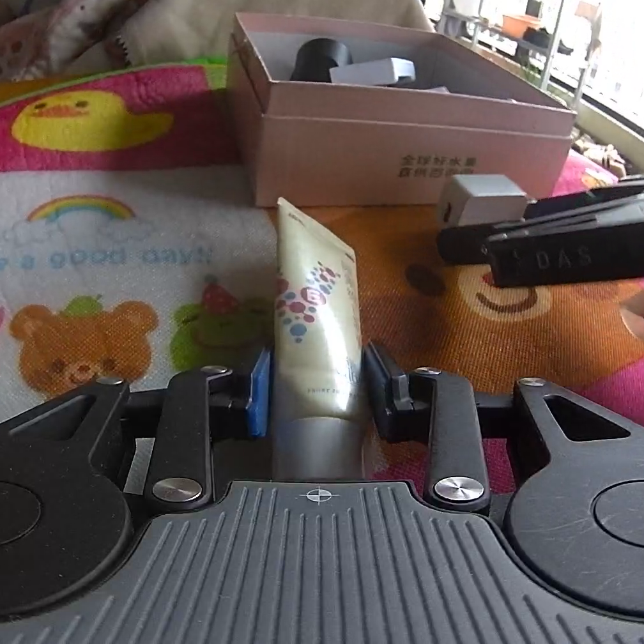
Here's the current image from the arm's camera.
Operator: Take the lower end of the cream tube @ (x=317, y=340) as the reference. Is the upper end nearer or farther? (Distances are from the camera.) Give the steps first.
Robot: Ends: upper (x=317, y=198); lower (x=318, y=482)
Axis, lower to upper (right, down, forward): x=-0.01, y=-0.78, z=0.62
Result: farther
